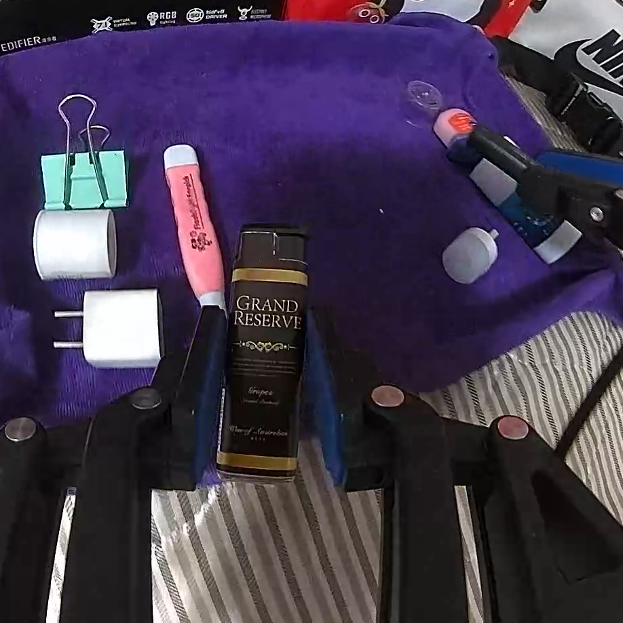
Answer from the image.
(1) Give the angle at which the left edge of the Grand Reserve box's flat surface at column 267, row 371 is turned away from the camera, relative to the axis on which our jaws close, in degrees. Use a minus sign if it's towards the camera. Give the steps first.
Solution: Normal (right, down, forward): [0.10, -0.17, -0.98]
Line between the fingertips: [0.99, -0.01, 0.13]
Result: 1
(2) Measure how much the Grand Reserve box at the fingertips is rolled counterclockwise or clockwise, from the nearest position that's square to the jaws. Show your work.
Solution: Ends: upper column 277, row 225; lower column 252, row 478
Axis, lower to upper (right, down, forward): [0.06, -0.98, 0.18]
Fingers: [-0.12, -0.49, 0.87]
Result: clockwise by 7°
